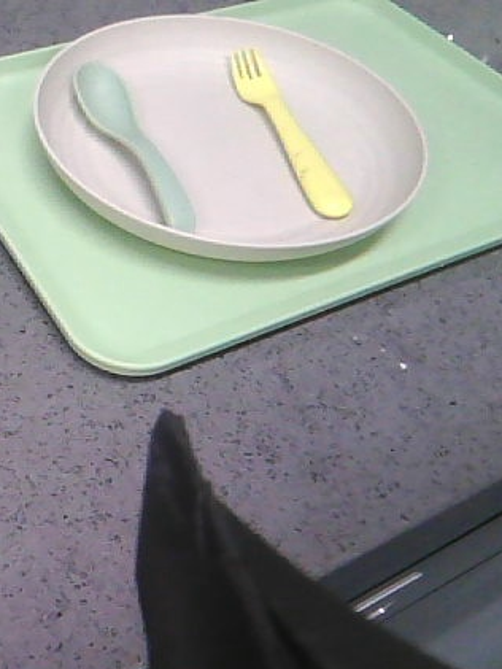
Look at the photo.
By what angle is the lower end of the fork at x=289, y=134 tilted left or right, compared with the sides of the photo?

Right by 32 degrees

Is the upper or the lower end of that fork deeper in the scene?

Upper

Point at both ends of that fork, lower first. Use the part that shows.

x=342, y=217 and x=237, y=51

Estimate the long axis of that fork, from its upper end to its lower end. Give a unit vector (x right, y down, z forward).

x=0.33, y=0.75, z=-0.58

